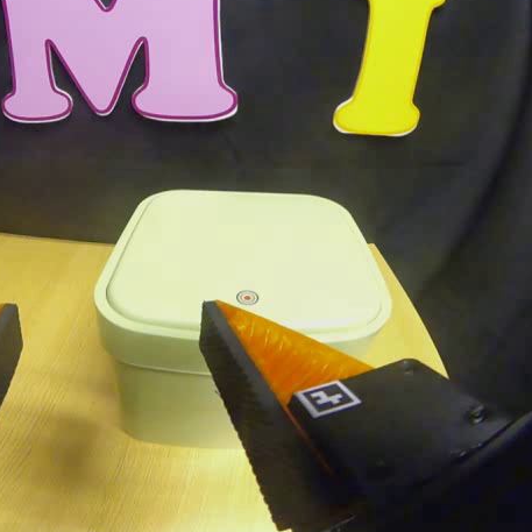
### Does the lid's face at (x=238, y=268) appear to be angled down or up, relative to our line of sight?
Up.

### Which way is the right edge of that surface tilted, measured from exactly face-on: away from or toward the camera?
Away from the camera.

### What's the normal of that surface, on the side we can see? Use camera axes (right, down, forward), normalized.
[0.13, -0.75, -0.65]

